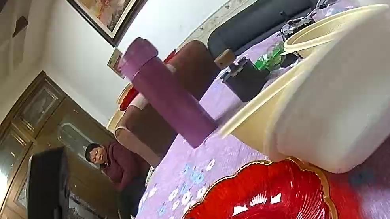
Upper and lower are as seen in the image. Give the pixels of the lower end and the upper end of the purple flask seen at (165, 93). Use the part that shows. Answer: (205, 139) and (127, 46)
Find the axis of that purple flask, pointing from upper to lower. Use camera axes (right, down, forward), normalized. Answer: x=0.66, y=0.74, z=0.12
